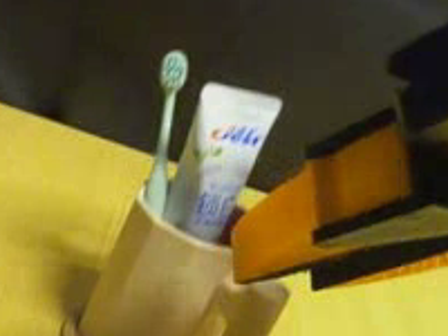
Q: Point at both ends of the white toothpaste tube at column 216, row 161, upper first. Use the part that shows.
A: column 241, row 87 and column 189, row 235
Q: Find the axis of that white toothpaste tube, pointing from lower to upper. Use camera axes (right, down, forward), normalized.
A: (0.29, -0.93, -0.21)
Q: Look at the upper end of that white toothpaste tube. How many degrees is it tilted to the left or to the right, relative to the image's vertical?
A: 19° to the right.
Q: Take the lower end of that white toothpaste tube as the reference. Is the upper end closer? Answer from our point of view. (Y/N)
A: Y
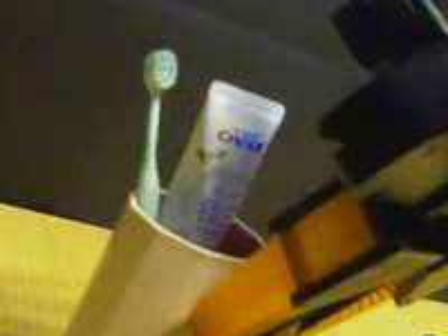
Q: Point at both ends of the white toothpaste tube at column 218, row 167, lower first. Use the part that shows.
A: column 183, row 239 and column 251, row 93
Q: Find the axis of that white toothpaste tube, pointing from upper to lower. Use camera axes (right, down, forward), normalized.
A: (-0.38, 0.87, 0.30)
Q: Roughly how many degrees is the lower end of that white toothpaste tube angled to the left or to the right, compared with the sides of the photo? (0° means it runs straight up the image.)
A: 25° to the left.
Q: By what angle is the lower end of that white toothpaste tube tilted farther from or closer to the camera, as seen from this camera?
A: 18° farther from the camera.
